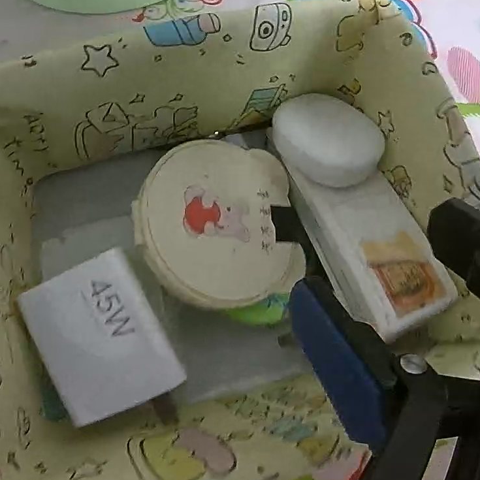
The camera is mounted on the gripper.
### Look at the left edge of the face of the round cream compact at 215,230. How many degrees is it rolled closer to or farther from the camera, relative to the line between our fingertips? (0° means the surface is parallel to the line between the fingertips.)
Closer by 14 deg.

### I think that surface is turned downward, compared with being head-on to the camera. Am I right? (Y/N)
N

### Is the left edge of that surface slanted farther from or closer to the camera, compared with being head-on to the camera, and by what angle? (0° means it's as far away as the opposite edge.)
Closer by 27 deg.

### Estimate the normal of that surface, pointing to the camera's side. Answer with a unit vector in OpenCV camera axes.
[0.50, -0.24, -0.83]

